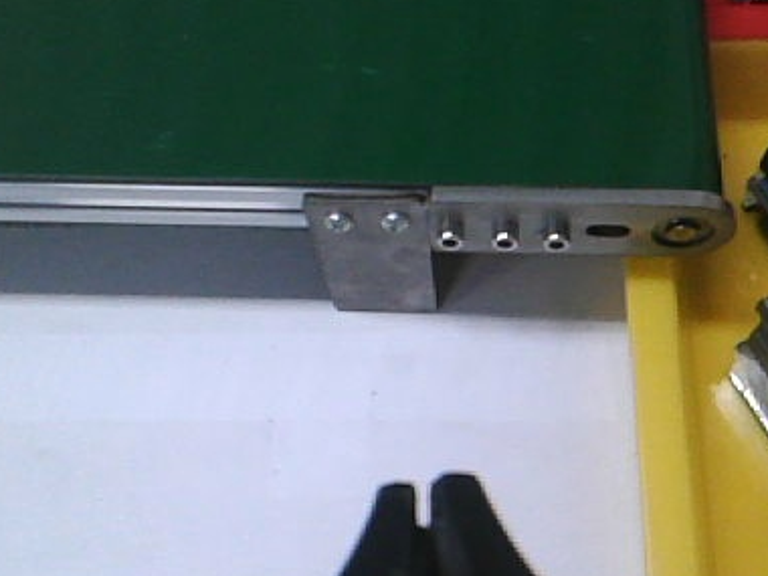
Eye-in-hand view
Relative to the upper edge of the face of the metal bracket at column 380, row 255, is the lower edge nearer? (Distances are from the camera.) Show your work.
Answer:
Normal (right, down, forward): [-0.07, 0.90, -0.44]
Result: no
